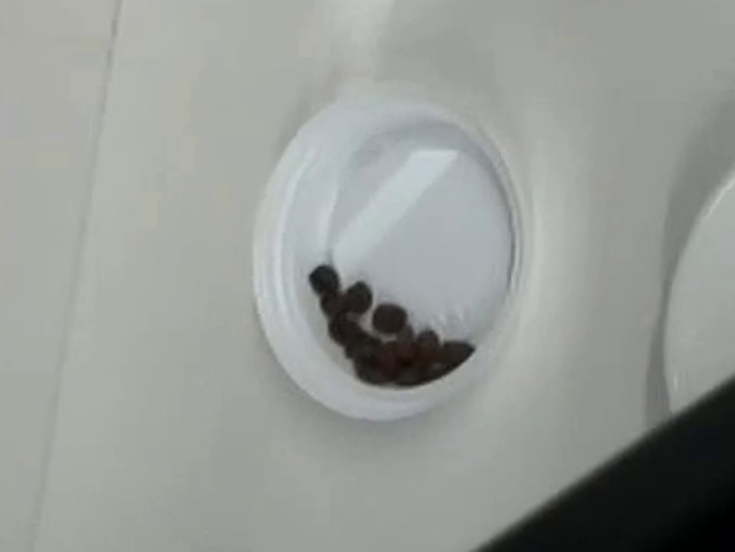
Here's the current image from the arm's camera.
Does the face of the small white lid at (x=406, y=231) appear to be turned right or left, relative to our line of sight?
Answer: left
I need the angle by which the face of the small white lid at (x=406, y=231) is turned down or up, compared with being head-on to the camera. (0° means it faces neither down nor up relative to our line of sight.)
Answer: up by 4 degrees
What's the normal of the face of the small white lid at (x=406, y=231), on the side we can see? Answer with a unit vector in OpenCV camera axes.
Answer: (-0.60, -0.03, -0.80)
